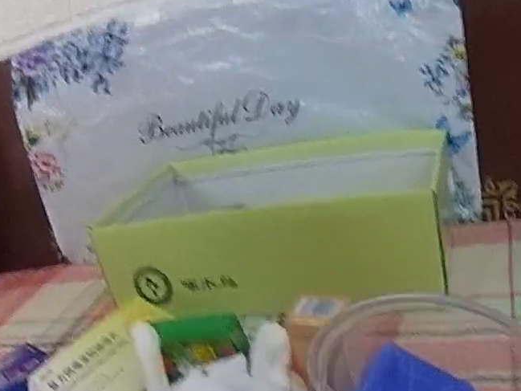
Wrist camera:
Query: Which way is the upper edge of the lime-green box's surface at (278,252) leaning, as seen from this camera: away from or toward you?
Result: toward
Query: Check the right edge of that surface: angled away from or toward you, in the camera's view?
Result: toward
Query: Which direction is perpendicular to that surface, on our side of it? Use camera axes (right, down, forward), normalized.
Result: x=-0.30, y=0.41, z=-0.86
